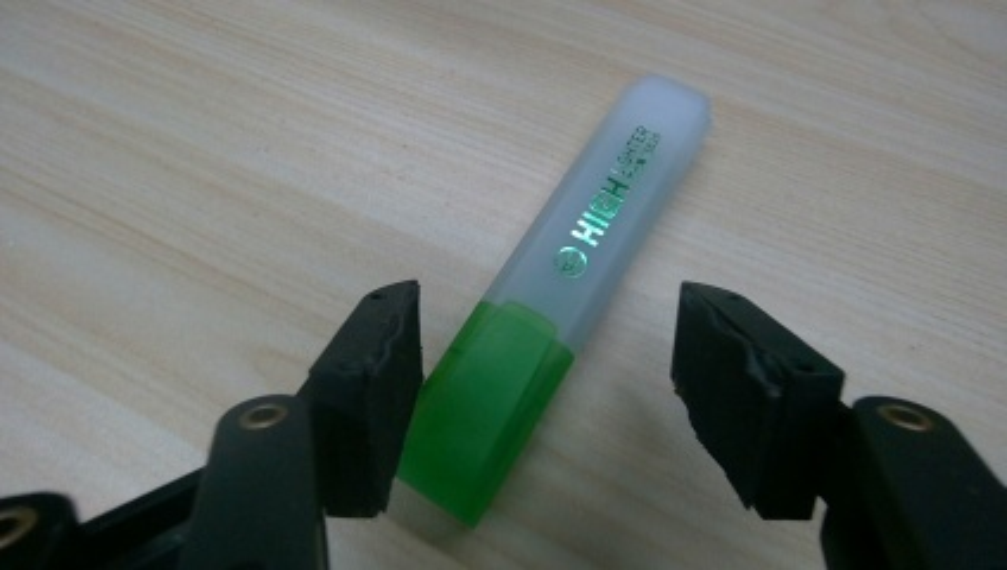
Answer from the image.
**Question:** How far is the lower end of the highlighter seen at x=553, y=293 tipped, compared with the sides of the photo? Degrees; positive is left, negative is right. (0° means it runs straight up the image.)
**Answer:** 32

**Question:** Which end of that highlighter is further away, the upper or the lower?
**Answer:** Upper

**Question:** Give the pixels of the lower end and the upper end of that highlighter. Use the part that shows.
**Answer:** x=425, y=495 and x=683, y=85

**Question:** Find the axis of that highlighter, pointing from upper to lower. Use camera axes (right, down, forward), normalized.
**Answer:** x=-0.53, y=0.79, z=-0.31

